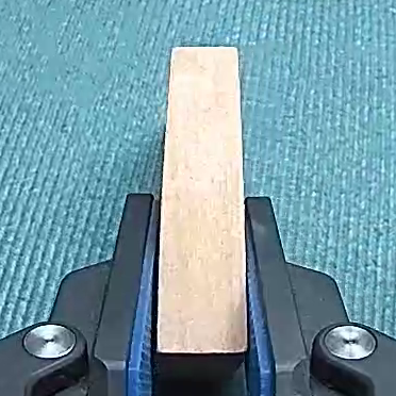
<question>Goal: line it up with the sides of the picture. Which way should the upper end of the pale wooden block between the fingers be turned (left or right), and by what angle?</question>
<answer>0 degrees</answer>
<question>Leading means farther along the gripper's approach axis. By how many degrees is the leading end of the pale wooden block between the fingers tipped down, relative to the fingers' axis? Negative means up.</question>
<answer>-33</answer>
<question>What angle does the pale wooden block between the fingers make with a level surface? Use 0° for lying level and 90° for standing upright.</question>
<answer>4 degrees</answer>
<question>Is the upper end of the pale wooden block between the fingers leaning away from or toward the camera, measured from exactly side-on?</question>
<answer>away</answer>
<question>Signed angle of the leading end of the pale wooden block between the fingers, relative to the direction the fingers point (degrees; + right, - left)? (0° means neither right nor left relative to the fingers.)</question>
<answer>1</answer>
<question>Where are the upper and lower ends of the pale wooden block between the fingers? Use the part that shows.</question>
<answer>(203, 47) and (202, 377)</answer>
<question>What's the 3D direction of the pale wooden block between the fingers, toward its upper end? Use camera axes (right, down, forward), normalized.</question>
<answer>[0.01, -0.88, 0.48]</answer>
